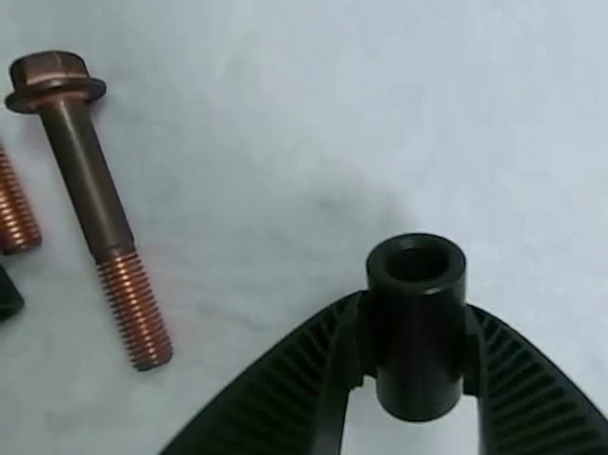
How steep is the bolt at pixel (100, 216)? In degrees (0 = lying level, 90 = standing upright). 7 degrees
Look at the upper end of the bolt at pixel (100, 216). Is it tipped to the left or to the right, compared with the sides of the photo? To the left
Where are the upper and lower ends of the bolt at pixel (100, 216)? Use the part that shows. (41, 52) and (155, 367)
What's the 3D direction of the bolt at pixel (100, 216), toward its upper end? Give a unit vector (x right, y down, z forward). x=-0.30, y=-0.95, z=-0.04
